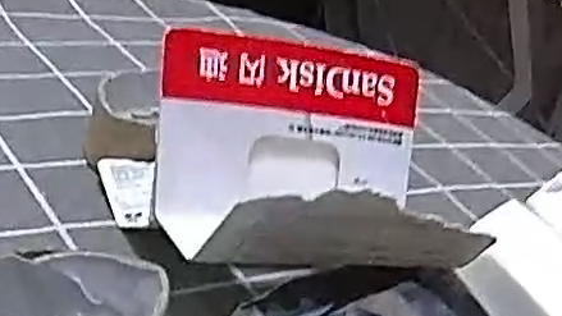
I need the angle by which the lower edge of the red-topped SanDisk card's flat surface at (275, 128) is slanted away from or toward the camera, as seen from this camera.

3° away.

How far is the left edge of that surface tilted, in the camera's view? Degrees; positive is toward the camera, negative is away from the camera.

28

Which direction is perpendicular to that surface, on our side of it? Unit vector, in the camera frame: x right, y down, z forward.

x=0.48, y=0.09, z=-0.87

